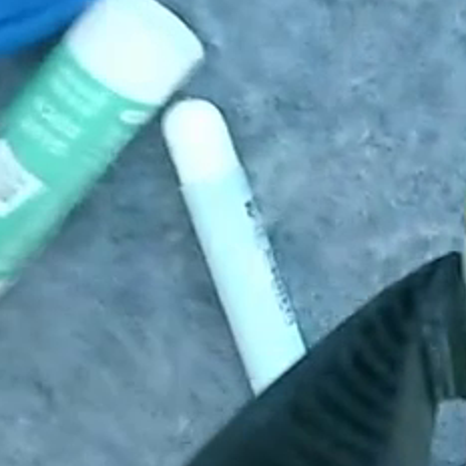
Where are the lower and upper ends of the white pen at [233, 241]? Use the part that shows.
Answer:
[281, 384] and [186, 99]
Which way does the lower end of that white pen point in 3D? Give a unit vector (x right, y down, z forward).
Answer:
x=0.31, y=0.94, z=0.15
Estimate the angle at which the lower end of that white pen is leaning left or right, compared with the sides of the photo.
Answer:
Right by 18°.
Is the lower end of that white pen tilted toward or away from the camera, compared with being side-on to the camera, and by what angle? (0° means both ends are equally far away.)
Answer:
Away by 9°.
